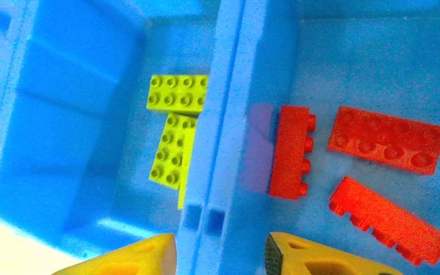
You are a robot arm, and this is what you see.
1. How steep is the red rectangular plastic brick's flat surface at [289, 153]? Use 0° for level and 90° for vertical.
3°.
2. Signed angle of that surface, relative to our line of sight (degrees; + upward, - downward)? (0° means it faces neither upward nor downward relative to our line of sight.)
5
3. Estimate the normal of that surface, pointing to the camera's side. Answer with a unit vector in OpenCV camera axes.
x=-0.29, y=-0.15, z=-0.95
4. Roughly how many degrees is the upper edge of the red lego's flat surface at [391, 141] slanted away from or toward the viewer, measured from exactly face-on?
6° away.
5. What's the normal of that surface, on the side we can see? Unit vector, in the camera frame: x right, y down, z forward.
x=-0.36, y=-0.11, z=-0.93
